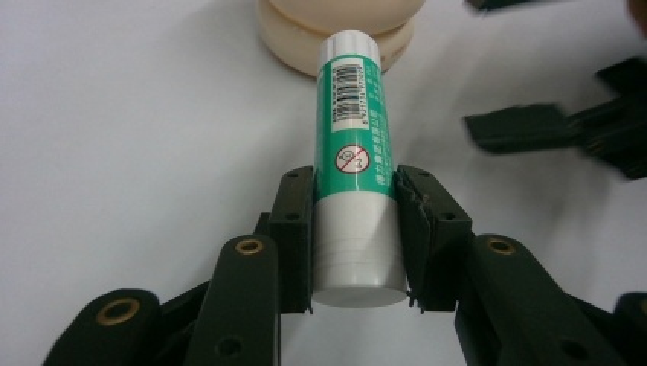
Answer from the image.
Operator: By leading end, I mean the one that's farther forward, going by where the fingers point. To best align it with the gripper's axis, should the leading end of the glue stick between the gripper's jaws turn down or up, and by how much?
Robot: turn it down by 44°
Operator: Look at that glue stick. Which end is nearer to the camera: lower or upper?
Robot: lower
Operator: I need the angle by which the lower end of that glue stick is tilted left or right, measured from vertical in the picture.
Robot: right by 3°
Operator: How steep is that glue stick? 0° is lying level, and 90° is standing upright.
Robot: 1°
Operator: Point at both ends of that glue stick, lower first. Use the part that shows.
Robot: x=359, y=307 and x=347, y=31
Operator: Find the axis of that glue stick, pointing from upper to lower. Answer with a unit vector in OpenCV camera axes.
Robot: x=-0.01, y=0.88, z=-0.48
